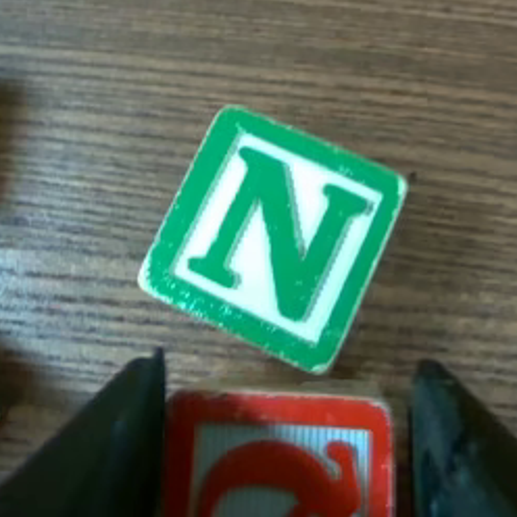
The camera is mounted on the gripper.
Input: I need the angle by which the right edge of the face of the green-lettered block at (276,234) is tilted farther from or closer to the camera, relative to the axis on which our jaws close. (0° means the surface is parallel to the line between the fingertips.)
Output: closer to the camera by 4 degrees
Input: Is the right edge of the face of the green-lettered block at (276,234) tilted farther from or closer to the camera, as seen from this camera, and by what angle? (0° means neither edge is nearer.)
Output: closer to the camera by 5 degrees
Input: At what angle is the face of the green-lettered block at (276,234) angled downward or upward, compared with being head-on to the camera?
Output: upward by 8 degrees
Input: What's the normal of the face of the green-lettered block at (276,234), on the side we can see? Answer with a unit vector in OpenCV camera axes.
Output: x=-0.11, y=-0.10, z=-0.99
